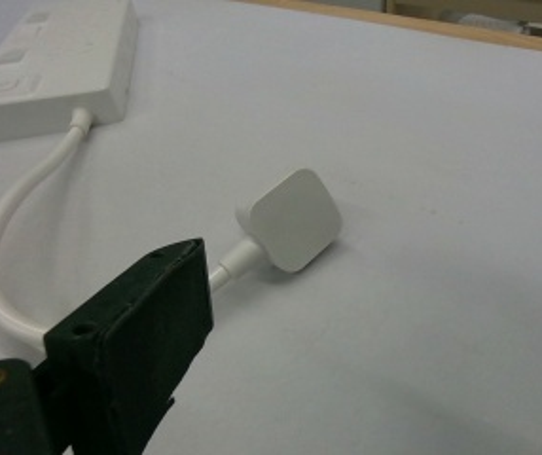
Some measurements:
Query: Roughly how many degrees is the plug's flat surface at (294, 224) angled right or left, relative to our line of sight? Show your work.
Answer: Normal (right, down, forward): [0.41, 0.14, -0.90]
Result: 28° right
